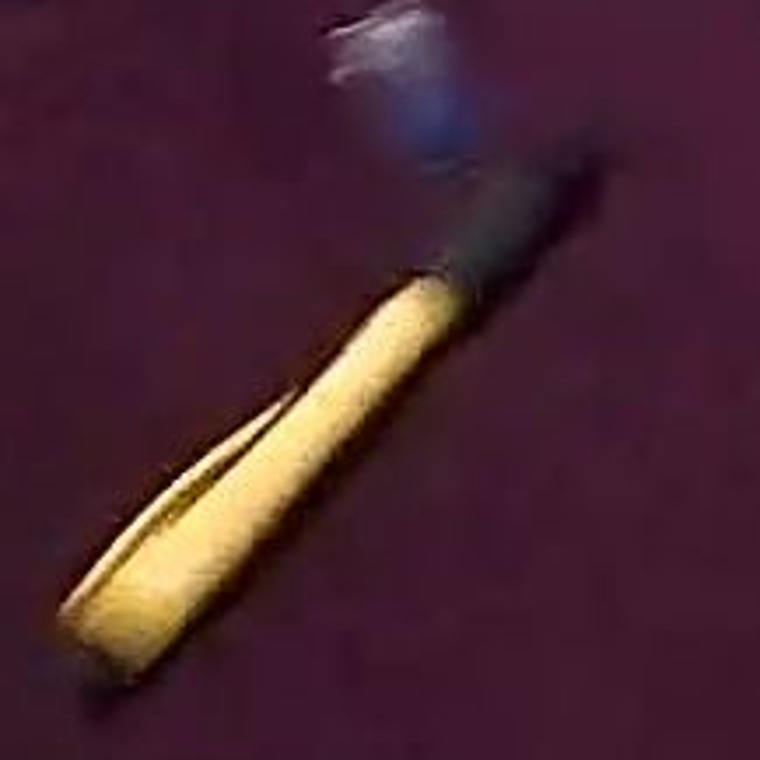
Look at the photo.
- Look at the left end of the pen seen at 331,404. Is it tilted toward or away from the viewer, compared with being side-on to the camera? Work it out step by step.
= Ends: left 72,657; right 585,147
Axis, right to left (right, down, forward): [-0.54, 0.54, -0.64]
Result: toward the viewer
